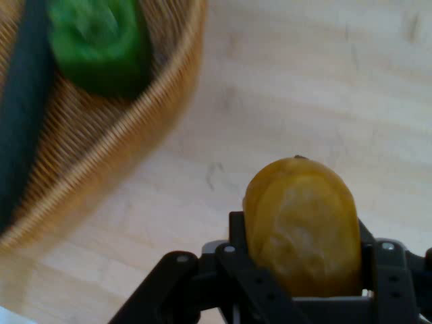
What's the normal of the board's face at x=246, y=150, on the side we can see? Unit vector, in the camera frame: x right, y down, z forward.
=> [-0.21, -0.23, -0.95]
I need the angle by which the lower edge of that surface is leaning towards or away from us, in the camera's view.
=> Towards us by 15°.
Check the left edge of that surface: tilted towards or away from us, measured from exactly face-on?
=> Away from us.
